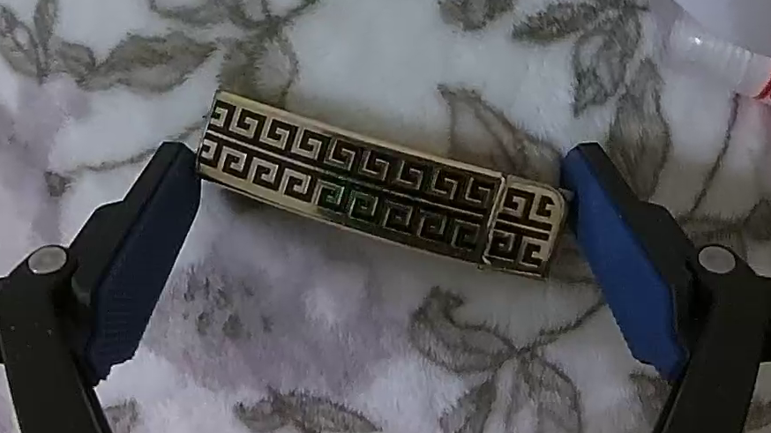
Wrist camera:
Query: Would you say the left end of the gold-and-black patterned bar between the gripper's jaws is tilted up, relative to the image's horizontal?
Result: yes
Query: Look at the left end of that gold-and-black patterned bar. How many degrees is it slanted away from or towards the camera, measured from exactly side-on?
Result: away from the camera by 3 degrees
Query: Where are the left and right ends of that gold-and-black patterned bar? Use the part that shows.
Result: x=203, y=129 and x=559, y=237
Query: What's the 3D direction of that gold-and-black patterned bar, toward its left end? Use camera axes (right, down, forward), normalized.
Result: [-0.95, -0.30, 0.03]
